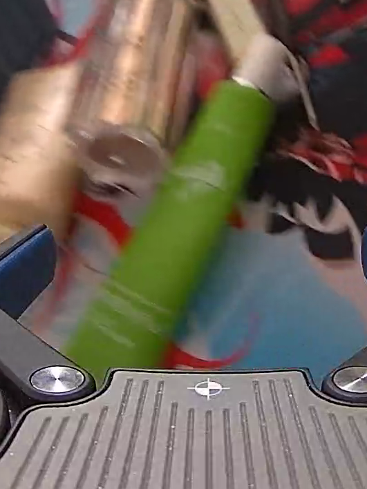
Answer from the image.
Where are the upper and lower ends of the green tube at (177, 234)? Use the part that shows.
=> (252, 86) and (100, 380)
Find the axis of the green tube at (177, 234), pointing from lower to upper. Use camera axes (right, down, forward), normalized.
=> [0.44, -0.87, 0.22]
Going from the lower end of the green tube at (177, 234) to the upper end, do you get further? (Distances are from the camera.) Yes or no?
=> Yes.
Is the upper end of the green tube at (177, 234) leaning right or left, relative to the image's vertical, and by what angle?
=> Right by 27°.
